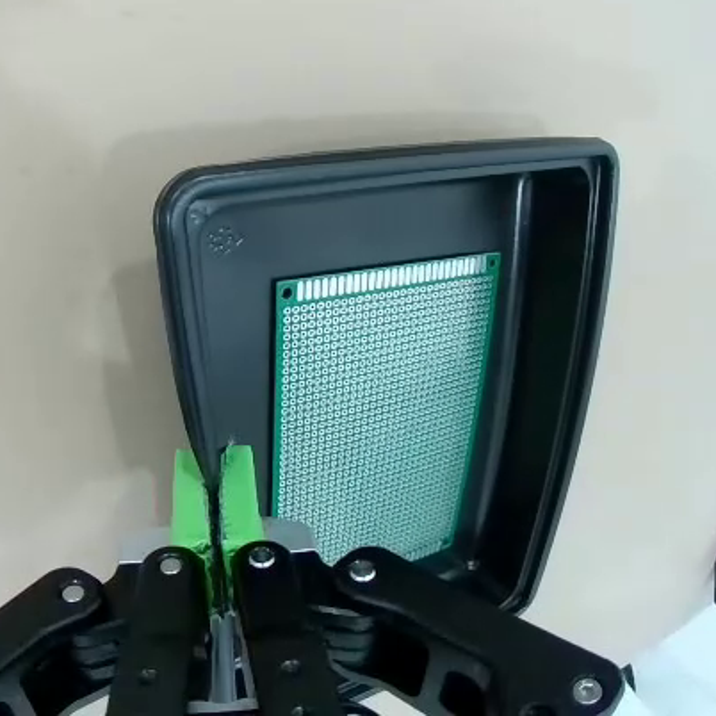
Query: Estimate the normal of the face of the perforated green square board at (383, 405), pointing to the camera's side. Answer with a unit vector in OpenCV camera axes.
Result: x=0.48, y=0.40, z=-0.78
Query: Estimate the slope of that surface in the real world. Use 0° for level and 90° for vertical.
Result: 1 degree.
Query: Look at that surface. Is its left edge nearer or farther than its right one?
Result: Nearer.
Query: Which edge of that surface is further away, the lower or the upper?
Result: The lower edge.
